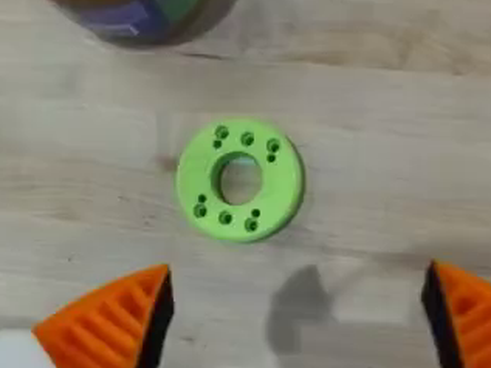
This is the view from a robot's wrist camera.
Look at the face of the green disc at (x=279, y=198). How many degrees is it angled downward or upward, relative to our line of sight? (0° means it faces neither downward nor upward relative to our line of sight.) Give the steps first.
Normal (right, down, forward): x=-0.21, y=-0.17, z=-0.96
Result: up by 8°
